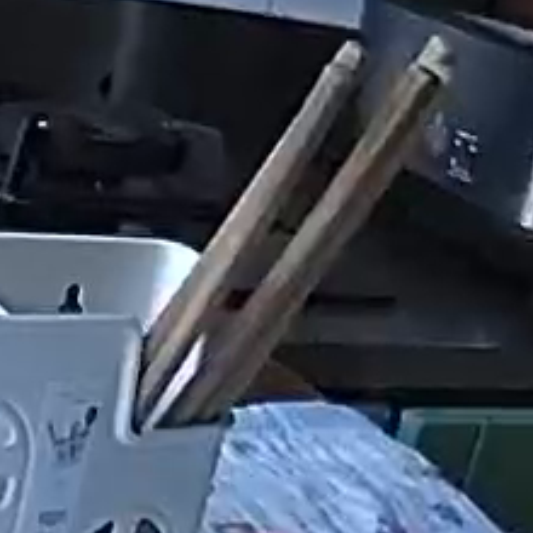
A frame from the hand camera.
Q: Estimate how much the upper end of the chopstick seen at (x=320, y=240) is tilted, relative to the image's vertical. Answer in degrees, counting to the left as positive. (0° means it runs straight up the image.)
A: -34
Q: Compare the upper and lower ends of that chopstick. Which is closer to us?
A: the upper end
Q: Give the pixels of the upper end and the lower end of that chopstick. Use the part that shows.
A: (x=445, y=48) and (x=188, y=428)
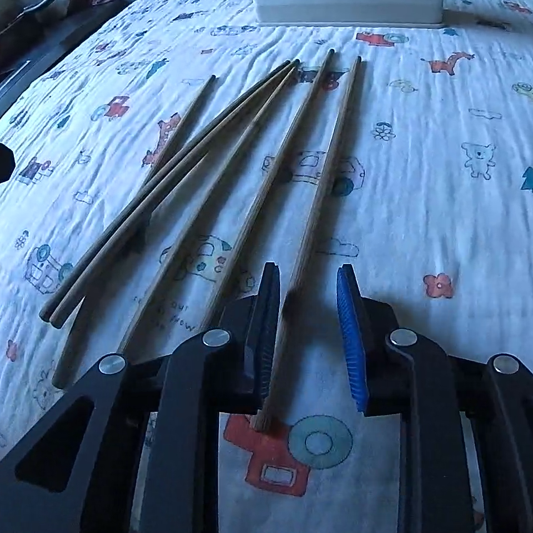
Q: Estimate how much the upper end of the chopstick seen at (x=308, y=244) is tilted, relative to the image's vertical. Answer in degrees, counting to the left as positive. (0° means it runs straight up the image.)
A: -15
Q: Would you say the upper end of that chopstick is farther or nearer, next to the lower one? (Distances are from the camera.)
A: farther
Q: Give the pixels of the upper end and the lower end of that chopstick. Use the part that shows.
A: (x=356, y=56) and (x=256, y=430)
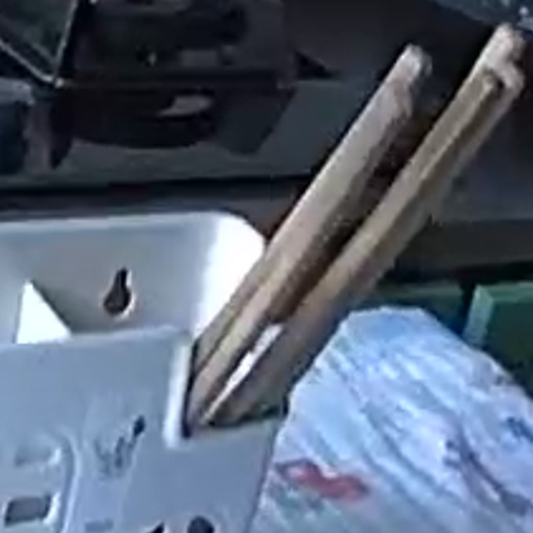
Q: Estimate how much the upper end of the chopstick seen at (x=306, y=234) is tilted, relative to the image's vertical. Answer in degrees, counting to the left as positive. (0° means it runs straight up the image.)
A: -35
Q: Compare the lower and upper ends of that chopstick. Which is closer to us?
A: the upper end
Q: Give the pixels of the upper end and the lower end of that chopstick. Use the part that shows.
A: (x=428, y=54) and (x=177, y=410)
